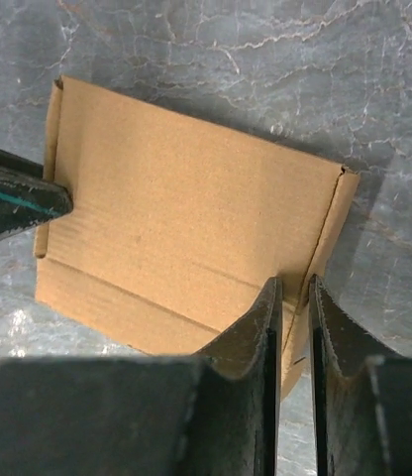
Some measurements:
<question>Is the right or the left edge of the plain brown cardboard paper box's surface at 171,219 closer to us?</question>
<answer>Right.</answer>
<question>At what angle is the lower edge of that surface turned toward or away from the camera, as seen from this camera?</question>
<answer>10° away.</answer>
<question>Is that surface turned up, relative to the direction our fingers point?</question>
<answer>Yes.</answer>
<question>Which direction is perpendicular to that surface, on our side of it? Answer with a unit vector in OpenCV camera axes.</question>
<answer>x=-0.48, y=0.19, z=-0.86</answer>
